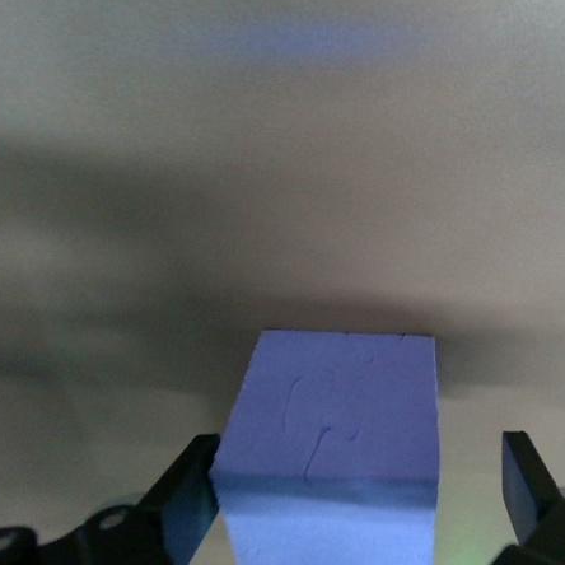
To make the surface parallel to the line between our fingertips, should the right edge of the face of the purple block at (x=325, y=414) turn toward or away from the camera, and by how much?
turn it 2° toward the camera
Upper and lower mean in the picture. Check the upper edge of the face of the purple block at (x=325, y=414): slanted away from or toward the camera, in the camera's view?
away
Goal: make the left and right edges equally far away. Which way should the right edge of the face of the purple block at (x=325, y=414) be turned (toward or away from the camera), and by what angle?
turn it 5° away from the camera
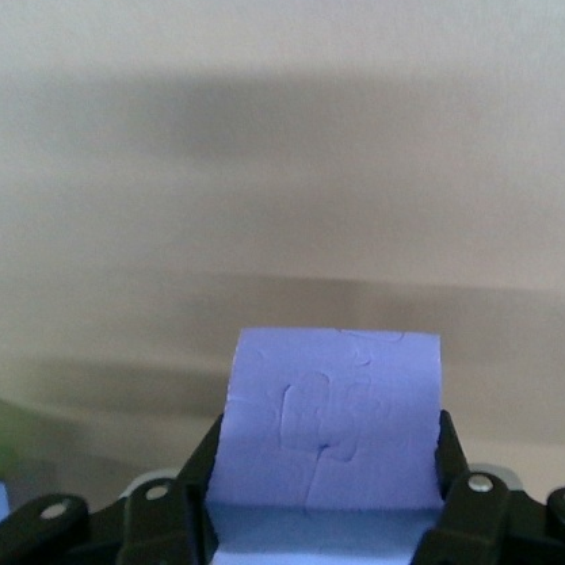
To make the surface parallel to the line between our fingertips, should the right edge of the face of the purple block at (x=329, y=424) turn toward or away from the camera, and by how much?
0°
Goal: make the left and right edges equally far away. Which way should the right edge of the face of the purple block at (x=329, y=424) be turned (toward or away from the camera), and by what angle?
turn it 4° away from the camera
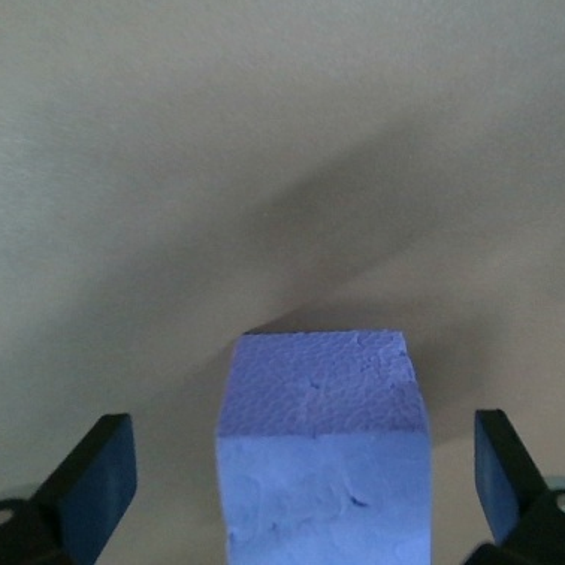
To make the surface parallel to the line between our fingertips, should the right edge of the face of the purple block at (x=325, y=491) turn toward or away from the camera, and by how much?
turn it 1° toward the camera
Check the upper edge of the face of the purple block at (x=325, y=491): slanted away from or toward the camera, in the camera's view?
toward
